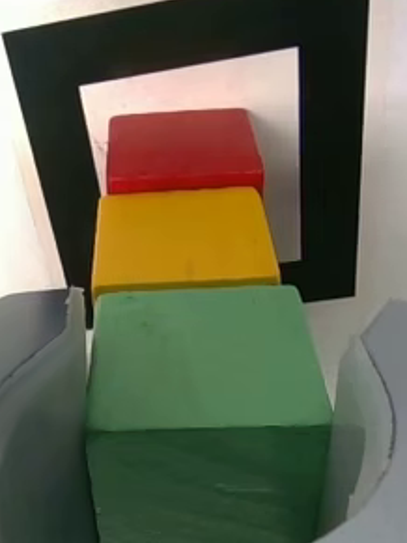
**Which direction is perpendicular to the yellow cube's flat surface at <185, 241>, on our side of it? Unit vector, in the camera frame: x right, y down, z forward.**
[0.01, -0.86, -0.51]

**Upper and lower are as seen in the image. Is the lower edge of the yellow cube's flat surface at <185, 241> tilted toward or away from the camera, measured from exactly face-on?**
Toward.

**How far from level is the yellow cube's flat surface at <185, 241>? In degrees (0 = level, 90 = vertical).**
86 deg.

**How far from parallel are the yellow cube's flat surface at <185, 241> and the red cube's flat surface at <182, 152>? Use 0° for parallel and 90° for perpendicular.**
5 deg.

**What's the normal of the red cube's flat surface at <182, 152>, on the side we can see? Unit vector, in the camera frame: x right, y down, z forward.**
[0.02, -0.82, -0.58]

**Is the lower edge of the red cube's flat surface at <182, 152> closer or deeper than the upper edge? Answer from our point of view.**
Closer.

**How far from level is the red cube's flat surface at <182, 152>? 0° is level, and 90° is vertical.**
89 deg.

